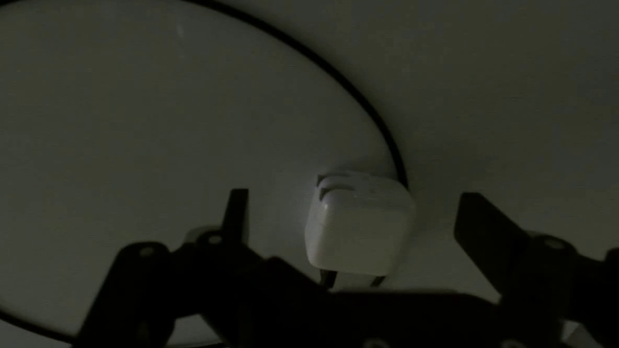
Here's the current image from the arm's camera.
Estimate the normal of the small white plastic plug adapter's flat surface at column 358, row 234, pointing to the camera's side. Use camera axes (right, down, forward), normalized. (0.11, 0.46, -0.88)
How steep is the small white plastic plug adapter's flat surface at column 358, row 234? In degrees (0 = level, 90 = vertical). 0 degrees
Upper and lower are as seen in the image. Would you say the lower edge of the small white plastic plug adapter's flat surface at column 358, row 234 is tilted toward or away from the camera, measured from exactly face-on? away
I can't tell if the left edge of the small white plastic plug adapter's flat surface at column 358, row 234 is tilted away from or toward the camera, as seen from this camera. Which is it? toward
